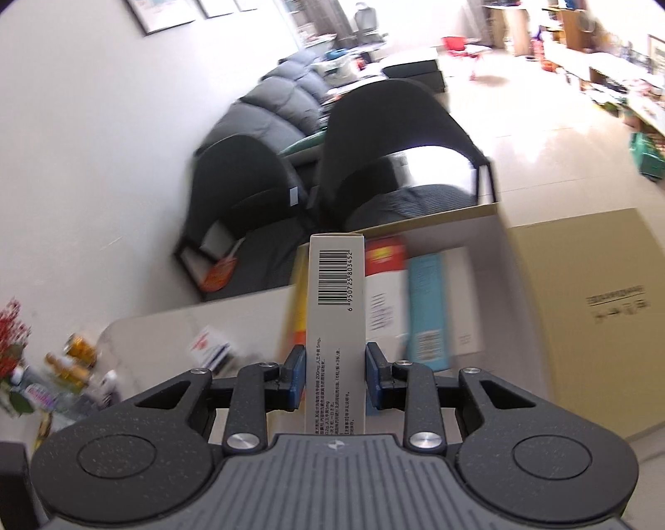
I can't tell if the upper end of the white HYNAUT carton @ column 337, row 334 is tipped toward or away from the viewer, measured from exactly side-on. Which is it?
Away

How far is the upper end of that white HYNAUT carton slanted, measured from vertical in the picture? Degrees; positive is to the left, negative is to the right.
-1

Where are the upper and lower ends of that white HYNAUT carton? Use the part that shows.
column 337, row 233 and column 336, row 434

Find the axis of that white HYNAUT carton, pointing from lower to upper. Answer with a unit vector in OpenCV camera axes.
(0.01, -0.93, 0.37)

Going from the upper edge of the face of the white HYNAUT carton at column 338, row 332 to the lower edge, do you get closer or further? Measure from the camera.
Closer

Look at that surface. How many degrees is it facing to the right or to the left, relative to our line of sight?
Left by 1 degree

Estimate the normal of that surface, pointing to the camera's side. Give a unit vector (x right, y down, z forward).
(-0.03, -0.37, -0.93)

